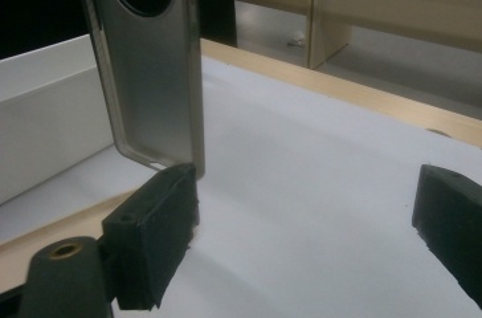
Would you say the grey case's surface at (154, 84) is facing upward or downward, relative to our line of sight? down
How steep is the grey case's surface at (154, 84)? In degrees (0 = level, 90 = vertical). 79°
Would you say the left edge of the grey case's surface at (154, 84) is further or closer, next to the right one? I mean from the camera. further
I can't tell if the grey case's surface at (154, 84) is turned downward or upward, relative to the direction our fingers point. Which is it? down
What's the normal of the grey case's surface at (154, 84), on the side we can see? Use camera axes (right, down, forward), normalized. x=-0.50, y=0.47, z=-0.72
